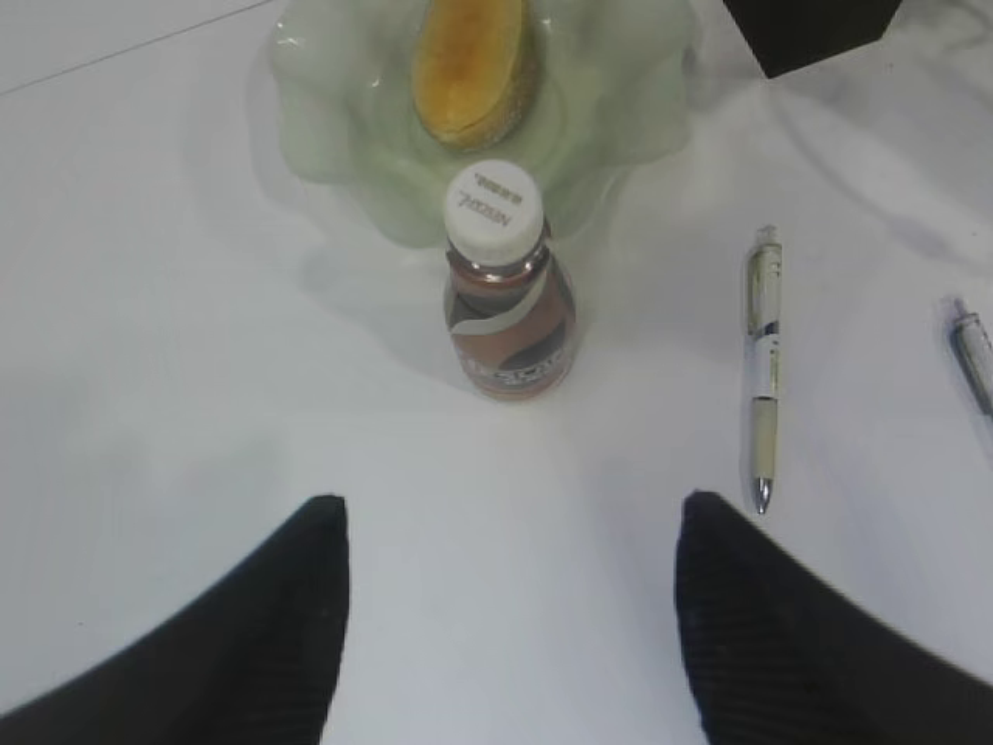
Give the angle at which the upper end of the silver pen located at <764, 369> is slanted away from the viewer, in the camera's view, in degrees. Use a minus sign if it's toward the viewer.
19
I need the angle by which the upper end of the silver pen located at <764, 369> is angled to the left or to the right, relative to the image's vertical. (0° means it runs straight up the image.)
0°
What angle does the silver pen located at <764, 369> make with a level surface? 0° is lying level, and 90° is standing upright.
1°
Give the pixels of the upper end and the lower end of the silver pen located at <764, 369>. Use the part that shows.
<765, 227> and <763, 513>
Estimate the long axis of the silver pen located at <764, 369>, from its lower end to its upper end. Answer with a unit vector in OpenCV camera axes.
[0.12, -0.95, 0.29]
